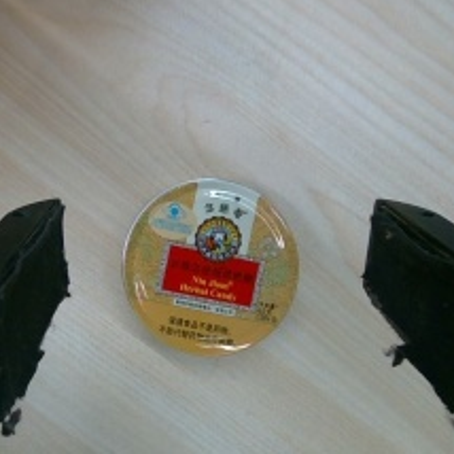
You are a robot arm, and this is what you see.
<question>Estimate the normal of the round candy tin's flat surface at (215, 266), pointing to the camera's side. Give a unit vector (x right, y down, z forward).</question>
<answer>x=0.16, y=0.02, z=-0.99</answer>
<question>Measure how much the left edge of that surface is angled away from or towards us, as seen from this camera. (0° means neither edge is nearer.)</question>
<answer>towards us by 8 degrees</answer>
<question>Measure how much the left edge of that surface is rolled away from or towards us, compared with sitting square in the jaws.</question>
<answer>towards us by 3 degrees</answer>
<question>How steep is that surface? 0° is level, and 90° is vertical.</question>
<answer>1 degree</answer>
